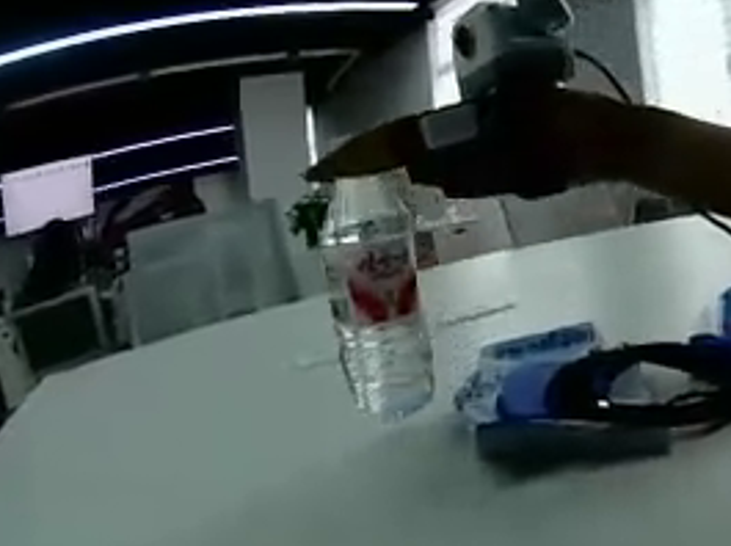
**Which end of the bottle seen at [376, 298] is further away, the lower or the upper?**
Lower

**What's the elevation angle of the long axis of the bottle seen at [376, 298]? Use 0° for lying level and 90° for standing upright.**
87°

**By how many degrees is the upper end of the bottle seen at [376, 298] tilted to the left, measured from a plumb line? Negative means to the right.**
0

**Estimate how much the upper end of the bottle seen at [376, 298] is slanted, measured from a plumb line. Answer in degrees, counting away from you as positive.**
-3

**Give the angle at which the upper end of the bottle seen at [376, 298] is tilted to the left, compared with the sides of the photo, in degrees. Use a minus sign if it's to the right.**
10

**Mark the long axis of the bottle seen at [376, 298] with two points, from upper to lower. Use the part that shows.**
[358, 177] and [401, 417]

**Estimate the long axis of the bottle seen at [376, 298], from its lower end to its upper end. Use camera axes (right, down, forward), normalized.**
(-0.18, -0.97, -0.15)

